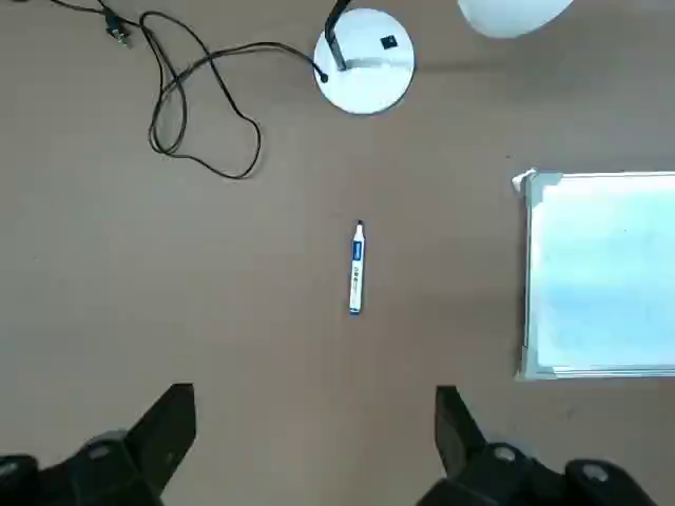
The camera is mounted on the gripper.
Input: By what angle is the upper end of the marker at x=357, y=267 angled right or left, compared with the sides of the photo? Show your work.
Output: Ends: upper x=360, y=220; lower x=354, y=314
Result: 3 degrees right
